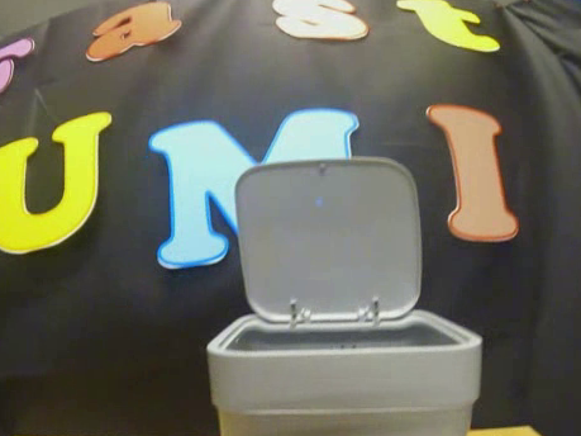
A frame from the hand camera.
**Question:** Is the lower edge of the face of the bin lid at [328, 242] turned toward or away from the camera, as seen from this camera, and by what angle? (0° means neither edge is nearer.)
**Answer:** Toward the camera by 2 deg.

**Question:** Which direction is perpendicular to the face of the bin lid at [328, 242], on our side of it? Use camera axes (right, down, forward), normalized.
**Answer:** x=-0.05, y=-0.10, z=-0.99

